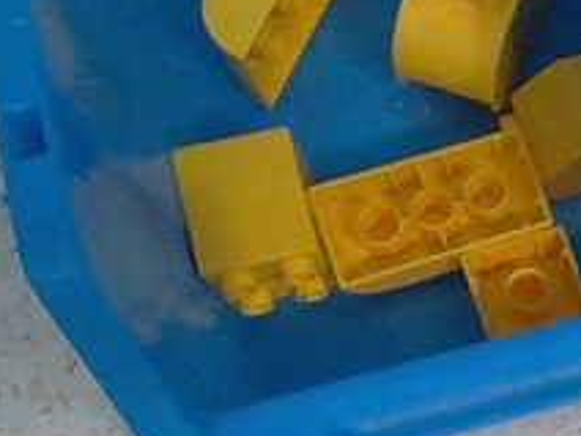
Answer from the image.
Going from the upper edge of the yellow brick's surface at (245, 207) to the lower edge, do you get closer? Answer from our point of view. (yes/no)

Yes

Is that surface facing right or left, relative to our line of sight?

Left

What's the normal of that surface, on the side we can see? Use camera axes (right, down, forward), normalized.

(-0.25, -0.34, -0.91)

